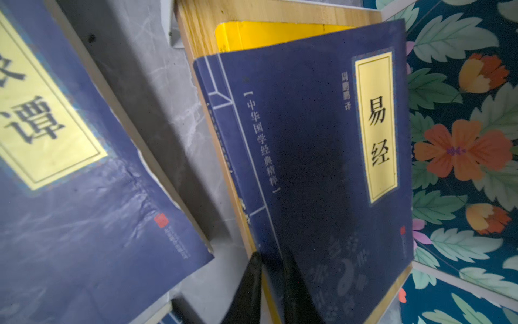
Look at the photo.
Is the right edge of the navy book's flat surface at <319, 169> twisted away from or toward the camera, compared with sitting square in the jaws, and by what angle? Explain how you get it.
Normal (right, down, forward): (0.41, 0.09, -0.91)
Line between the fingertips: (1.00, 0.00, -0.05)
Result: Away by 27°.
